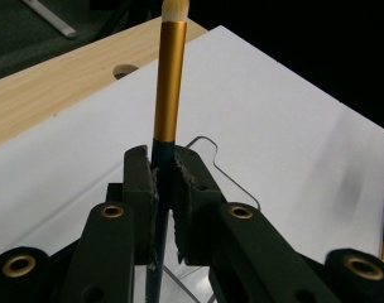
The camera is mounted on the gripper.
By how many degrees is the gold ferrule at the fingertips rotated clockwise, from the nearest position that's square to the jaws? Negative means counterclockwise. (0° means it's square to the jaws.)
3
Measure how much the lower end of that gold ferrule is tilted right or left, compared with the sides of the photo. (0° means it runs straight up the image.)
5 deg left
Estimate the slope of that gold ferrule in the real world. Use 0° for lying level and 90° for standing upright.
47 deg
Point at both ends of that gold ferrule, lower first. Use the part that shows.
(164, 141) and (174, 21)
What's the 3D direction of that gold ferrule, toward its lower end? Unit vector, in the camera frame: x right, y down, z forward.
(-0.10, 0.98, 0.17)
